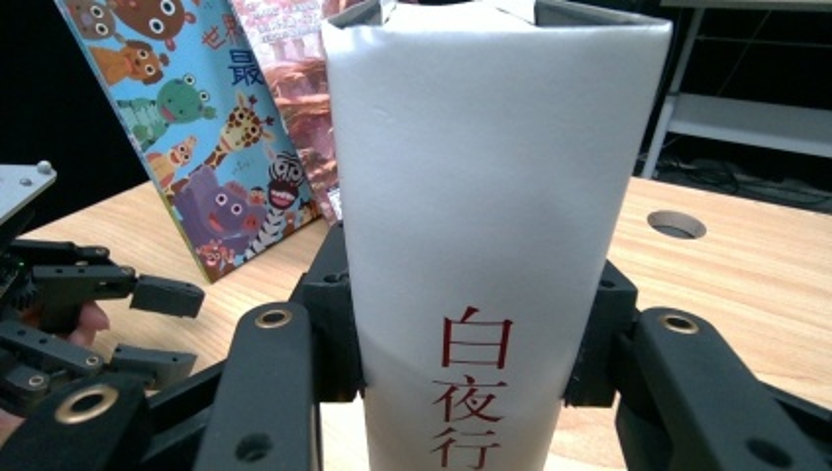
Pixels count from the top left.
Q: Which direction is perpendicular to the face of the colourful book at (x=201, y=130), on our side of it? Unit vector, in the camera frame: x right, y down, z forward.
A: x=0.77, y=0.17, z=-0.61
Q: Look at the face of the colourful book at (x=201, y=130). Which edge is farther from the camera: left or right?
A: the right edge
